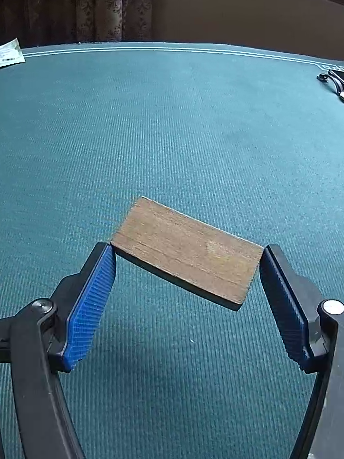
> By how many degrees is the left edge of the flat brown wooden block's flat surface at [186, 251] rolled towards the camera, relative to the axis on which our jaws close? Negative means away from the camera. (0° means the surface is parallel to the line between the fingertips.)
-1
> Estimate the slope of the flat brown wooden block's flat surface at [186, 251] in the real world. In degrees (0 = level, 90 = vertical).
9°.
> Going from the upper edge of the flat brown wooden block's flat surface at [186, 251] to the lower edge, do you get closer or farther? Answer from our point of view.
Closer.
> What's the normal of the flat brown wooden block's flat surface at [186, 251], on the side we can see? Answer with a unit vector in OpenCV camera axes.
[-0.03, -0.48, -0.88]
